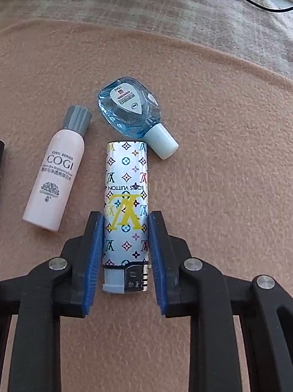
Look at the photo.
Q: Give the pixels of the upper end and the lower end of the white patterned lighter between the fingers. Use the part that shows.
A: (129, 141) and (123, 293)
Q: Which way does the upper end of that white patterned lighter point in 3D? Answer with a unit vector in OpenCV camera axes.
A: [0.01, -0.98, 0.20]
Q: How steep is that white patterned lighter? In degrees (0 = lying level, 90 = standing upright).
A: 0°
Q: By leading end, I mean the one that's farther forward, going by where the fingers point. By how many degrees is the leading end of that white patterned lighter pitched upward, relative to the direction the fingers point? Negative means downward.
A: 55
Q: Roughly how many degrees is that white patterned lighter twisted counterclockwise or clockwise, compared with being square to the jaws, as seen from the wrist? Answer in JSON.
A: {"direction": "CW", "degrees": 2}
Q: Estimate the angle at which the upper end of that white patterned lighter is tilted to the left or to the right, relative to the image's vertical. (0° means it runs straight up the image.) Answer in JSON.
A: {"direction": "right", "degrees": 2}
